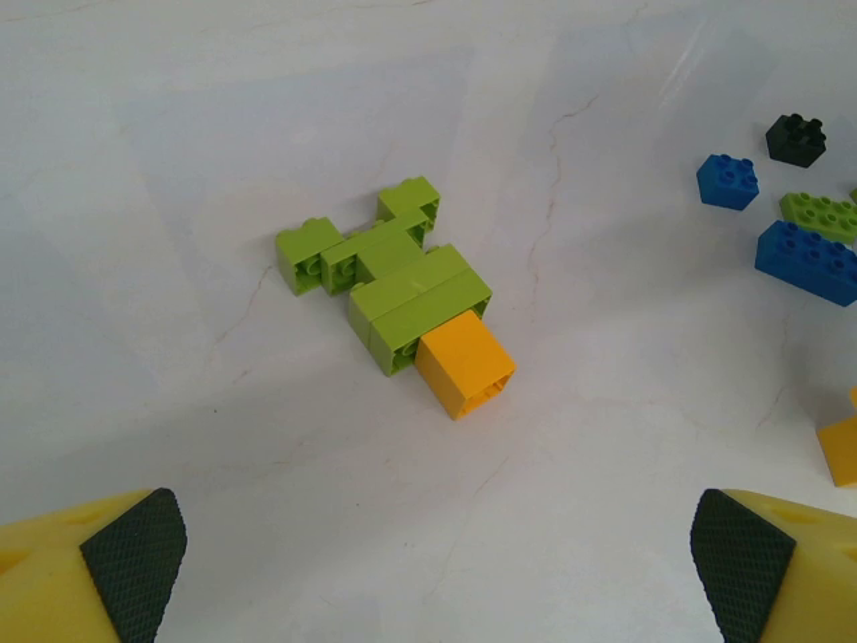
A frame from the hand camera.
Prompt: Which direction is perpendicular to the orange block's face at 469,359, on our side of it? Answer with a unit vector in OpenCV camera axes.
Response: (0.12, -0.48, -0.87)

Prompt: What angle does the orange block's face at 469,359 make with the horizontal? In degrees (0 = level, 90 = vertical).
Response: 1°

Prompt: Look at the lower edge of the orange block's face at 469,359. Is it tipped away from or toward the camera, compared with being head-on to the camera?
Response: Toward

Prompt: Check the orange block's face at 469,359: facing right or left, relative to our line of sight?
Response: Right

